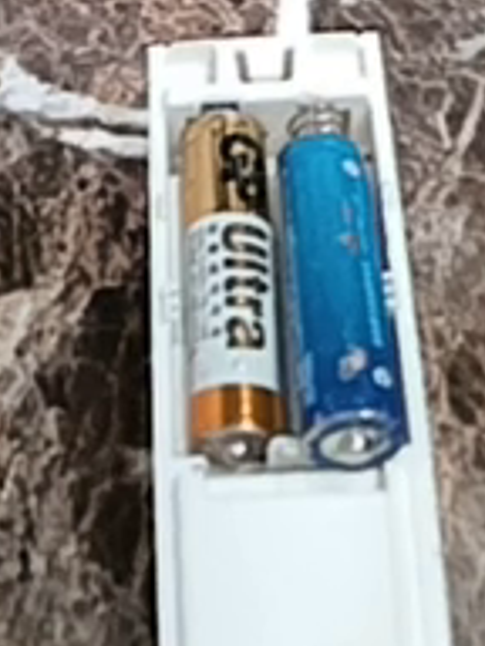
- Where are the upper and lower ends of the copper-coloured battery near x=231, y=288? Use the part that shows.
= x=218, y=112 and x=245, y=464
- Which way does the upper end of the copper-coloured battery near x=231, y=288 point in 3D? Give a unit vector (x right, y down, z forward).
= (-0.07, -0.86, 0.50)
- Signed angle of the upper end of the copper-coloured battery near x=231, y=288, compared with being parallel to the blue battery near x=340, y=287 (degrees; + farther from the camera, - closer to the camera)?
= -9
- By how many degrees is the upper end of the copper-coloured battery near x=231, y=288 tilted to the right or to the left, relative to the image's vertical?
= 4 degrees left
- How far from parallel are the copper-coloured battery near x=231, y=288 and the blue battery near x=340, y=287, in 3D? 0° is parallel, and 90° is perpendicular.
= 9 degrees
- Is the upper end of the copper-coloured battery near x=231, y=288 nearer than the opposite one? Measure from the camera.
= No
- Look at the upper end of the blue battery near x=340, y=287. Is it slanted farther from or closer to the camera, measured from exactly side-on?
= Farther
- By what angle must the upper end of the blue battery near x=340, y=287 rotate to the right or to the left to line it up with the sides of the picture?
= Turn it 7 degrees right
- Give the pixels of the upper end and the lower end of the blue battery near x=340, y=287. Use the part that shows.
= x=316, y=105 and x=361, y=469
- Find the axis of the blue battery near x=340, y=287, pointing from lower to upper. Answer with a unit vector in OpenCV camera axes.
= (-0.05, -0.78, 0.63)
